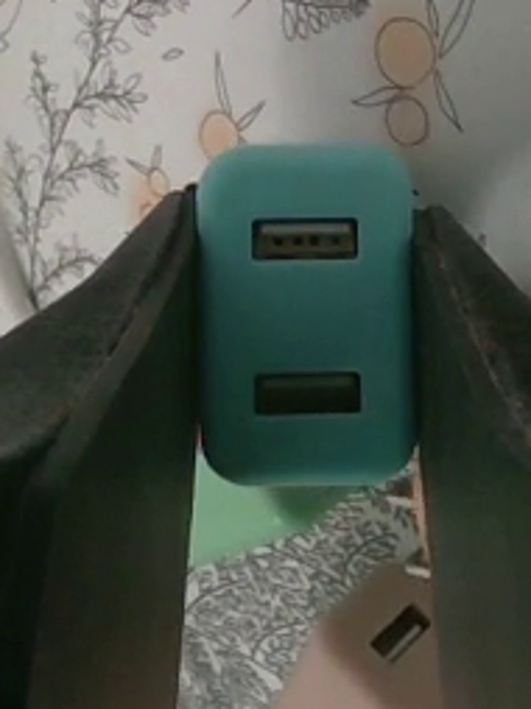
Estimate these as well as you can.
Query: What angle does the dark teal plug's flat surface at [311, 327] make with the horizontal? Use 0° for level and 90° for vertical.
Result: 47 deg
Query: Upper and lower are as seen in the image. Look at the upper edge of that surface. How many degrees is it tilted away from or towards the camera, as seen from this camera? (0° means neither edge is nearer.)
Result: 7 deg towards
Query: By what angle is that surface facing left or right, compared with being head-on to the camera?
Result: 0 deg
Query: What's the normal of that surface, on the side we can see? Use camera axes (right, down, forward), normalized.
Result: (-0.03, 0.14, -0.99)
